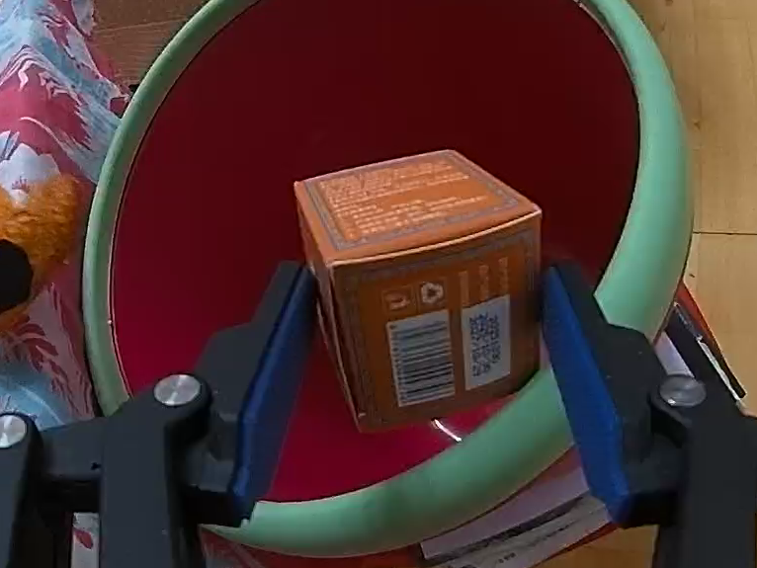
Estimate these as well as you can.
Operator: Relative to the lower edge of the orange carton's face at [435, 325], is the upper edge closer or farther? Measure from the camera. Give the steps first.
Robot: Normal (right, down, forward): x=0.18, y=0.38, z=-0.91
Result: closer
